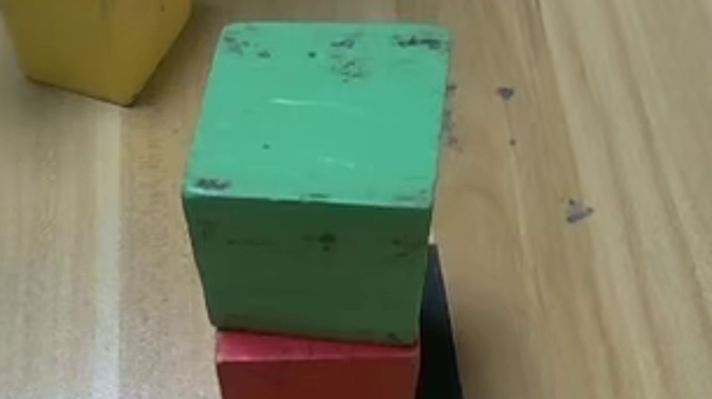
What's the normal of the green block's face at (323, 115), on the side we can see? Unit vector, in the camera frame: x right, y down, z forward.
[0.03, -0.67, -0.75]

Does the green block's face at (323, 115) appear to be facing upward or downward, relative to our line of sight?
Upward.

